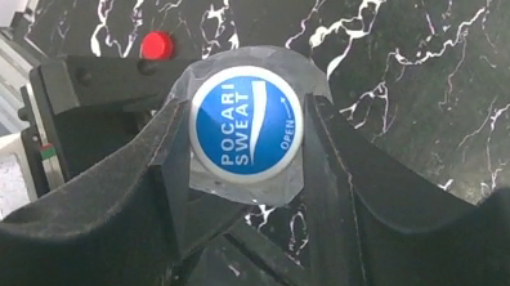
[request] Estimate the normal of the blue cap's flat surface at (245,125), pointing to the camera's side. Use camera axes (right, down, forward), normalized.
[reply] [-0.08, 0.10, -0.99]
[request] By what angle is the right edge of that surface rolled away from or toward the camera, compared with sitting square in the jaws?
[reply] 5° toward
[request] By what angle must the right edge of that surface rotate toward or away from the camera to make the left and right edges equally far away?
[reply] turn it 5° away from the camera
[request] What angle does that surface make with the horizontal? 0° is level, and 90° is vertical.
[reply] 26°
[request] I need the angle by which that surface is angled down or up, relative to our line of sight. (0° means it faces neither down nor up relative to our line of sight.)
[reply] 4° down
